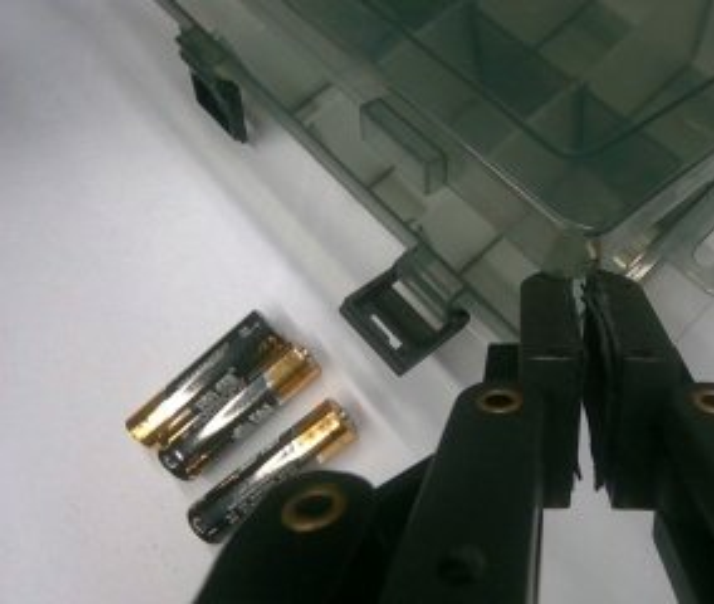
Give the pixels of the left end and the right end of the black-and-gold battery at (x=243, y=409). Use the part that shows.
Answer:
(x=167, y=469) and (x=310, y=357)
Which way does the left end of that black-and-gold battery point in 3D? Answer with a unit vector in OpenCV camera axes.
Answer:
x=-0.77, y=0.63, z=0.06
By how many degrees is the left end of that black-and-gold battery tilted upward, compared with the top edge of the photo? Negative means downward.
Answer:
-38
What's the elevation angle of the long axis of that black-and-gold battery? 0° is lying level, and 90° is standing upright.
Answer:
0°
